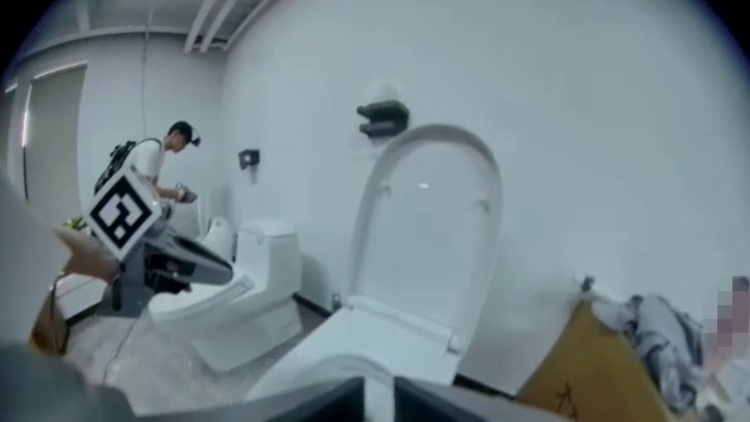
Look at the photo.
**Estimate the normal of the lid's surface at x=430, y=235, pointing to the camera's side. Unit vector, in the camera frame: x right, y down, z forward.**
(-0.49, -0.13, -0.86)

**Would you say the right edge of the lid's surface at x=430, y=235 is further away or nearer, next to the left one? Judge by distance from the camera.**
Nearer

